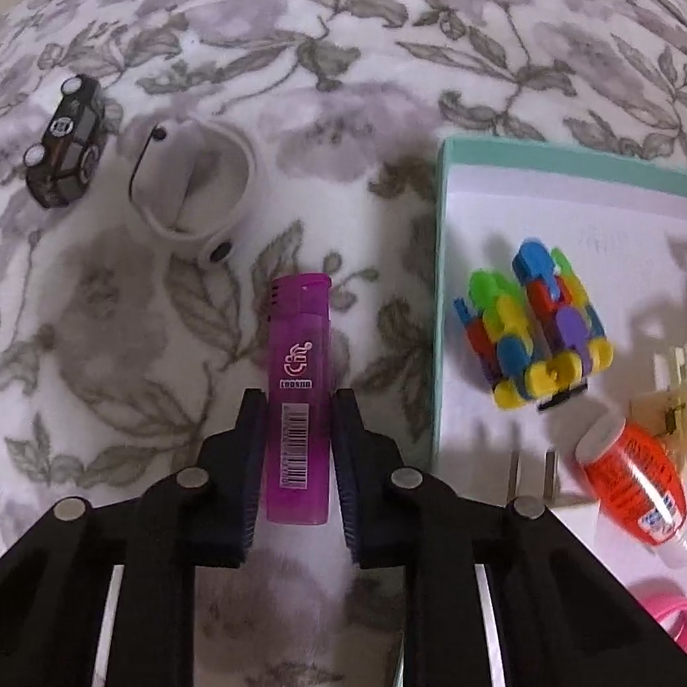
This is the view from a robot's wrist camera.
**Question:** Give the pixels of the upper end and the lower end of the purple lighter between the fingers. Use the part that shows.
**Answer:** x=300, y=272 and x=296, y=526

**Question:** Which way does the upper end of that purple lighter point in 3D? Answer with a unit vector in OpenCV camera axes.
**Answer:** (-0.02, -0.96, 0.28)

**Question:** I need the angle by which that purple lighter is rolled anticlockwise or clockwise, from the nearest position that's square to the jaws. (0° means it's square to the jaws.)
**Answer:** 1° clockwise

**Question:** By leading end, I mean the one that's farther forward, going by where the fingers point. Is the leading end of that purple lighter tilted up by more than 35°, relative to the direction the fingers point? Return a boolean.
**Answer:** true

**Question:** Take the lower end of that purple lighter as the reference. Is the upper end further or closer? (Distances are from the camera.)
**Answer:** further

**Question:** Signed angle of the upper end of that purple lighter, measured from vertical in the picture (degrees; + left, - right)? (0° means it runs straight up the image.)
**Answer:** -1

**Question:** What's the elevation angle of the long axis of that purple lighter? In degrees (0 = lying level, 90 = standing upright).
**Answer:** 5°

